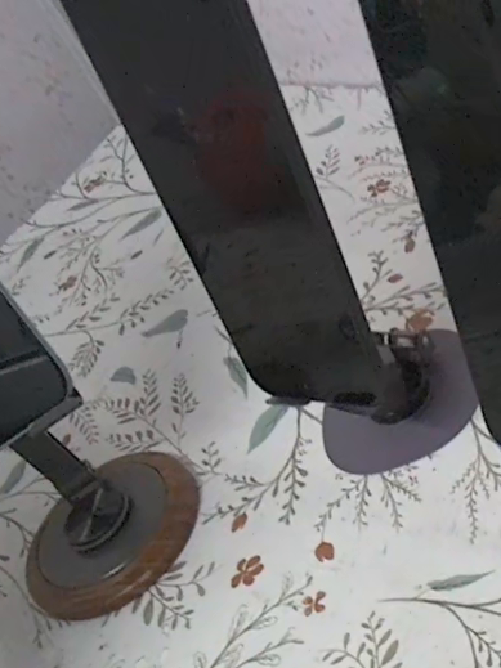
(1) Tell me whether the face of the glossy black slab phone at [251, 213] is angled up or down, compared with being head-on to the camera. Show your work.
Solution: Normal (right, down, forward): [-0.58, 0.56, -0.60]
Result: down
